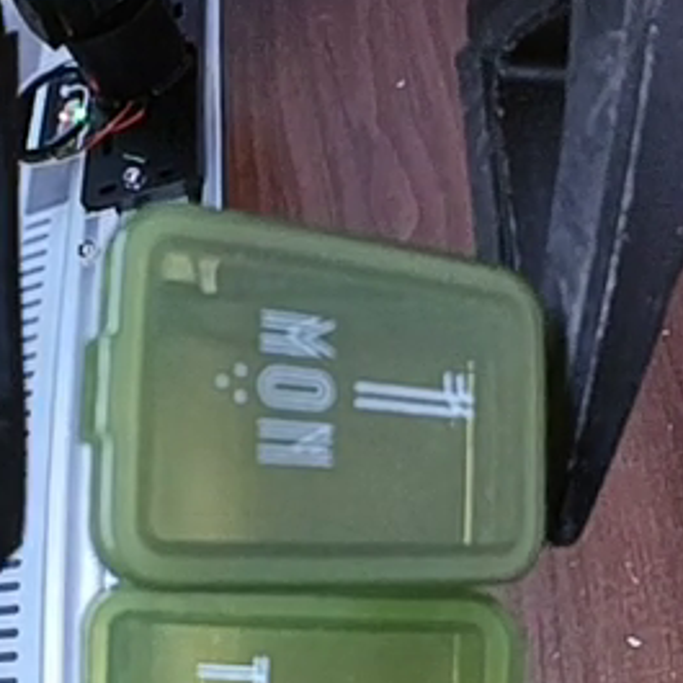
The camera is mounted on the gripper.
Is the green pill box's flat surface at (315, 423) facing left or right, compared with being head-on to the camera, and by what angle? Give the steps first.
Normal (right, down, forward): x=0.34, y=-0.14, z=-0.93
Result: right by 18°
